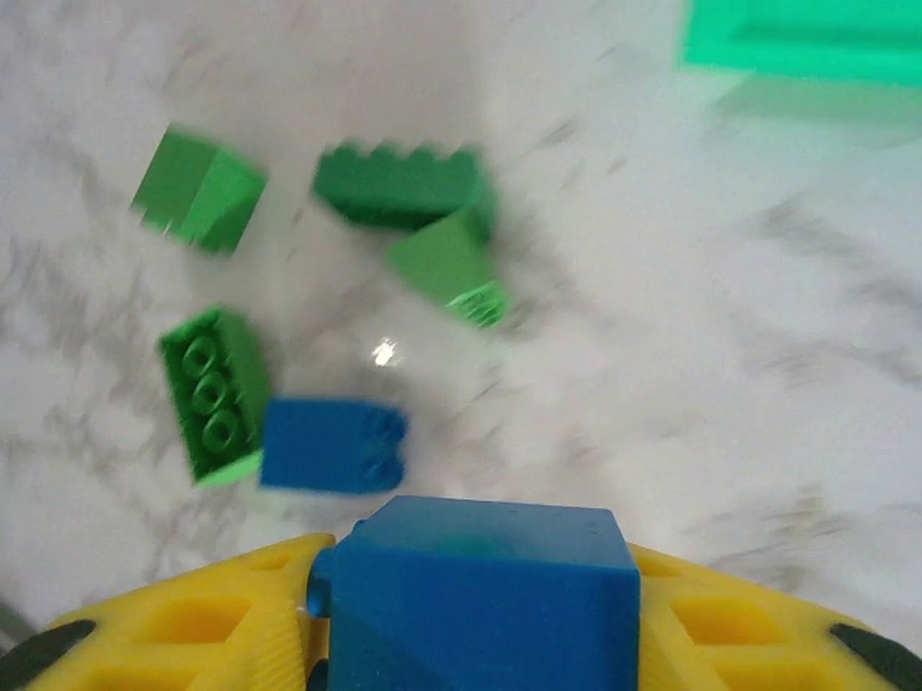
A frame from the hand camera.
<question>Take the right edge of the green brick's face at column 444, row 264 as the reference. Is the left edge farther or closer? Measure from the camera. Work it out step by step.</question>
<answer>Normal (right, down, forward): [-0.29, -0.17, -0.94]
Result: Farther</answer>
